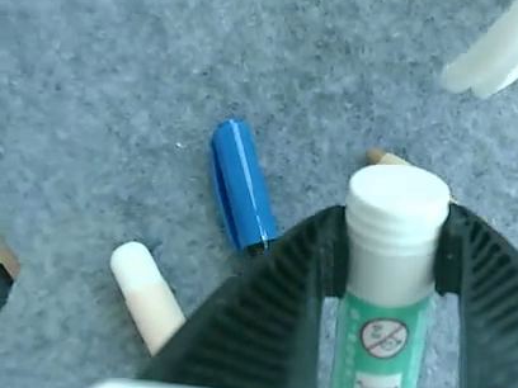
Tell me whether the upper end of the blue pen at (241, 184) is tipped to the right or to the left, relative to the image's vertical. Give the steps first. Ends: upper (226, 120); lower (255, 248)
Result: to the left
